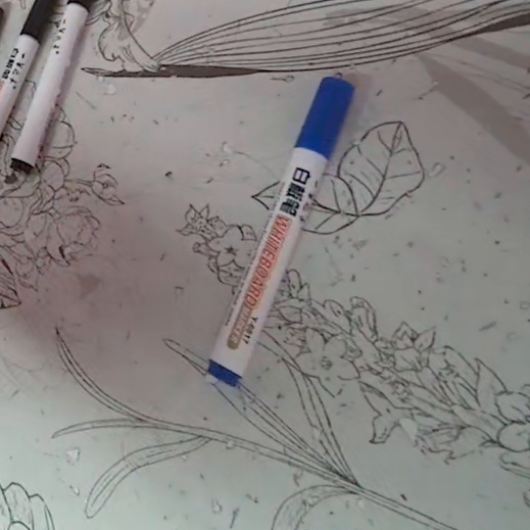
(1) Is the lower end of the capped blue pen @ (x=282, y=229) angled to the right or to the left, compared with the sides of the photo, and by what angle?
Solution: to the left by 21 deg
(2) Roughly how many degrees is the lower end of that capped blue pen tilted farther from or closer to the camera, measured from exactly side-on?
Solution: closer to the camera by 11 deg
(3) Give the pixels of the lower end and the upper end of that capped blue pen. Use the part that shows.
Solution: (x=222, y=381) and (x=342, y=77)
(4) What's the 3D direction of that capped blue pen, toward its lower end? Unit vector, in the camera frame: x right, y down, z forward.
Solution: (-0.39, 0.91, -0.14)
